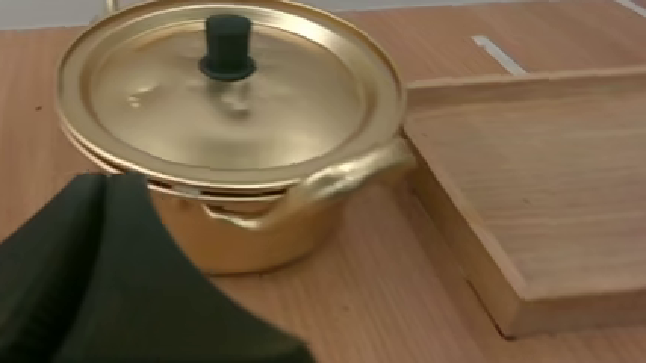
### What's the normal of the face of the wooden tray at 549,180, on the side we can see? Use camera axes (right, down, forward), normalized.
x=0.13, y=-0.74, z=-0.66

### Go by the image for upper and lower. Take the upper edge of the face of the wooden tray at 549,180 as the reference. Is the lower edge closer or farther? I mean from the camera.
closer

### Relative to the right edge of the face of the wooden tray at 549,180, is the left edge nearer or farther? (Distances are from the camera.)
nearer

